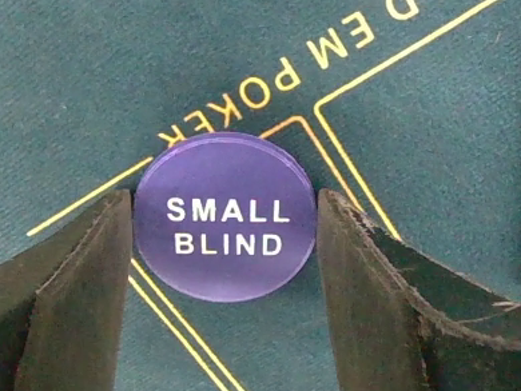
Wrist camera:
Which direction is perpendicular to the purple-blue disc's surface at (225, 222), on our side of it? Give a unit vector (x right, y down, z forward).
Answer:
[0.03, 0.38, -0.92]
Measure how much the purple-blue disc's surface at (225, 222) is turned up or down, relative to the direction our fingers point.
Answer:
30° up.
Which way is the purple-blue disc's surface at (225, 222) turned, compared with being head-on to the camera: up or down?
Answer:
Down.
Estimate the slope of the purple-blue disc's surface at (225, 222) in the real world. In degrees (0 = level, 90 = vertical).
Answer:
4°.
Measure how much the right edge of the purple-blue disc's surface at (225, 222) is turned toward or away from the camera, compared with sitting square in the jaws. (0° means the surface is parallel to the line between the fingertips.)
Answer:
2° toward.
